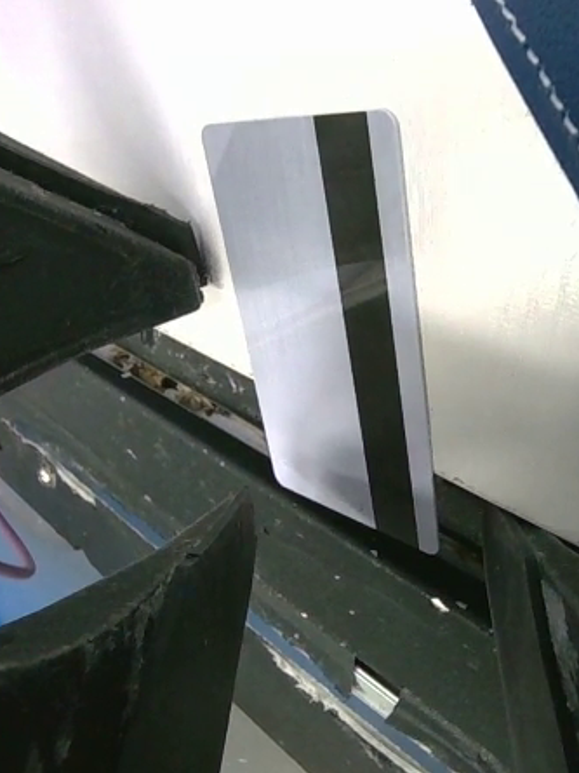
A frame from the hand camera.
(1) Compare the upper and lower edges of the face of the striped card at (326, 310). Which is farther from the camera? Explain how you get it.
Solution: Normal (right, down, forward): (-0.76, 0.36, -0.54)
Result: The lower edge
